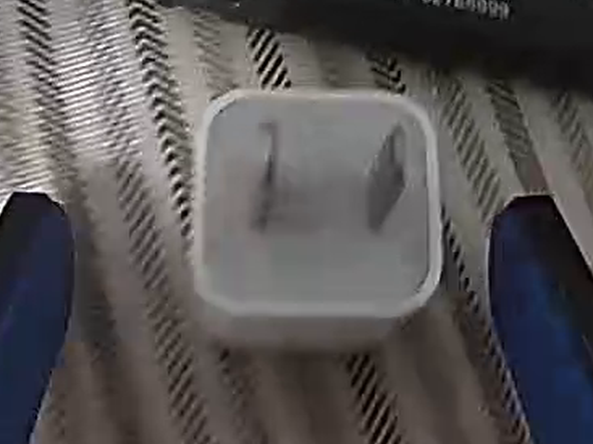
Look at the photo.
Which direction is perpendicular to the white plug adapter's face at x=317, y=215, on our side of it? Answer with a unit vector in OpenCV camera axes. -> [0.09, -0.24, -0.97]
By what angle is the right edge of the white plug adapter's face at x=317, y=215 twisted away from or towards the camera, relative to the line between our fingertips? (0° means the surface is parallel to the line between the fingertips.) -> 3° away
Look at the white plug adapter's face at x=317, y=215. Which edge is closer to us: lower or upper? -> lower
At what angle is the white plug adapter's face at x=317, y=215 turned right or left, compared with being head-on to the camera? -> 6° right
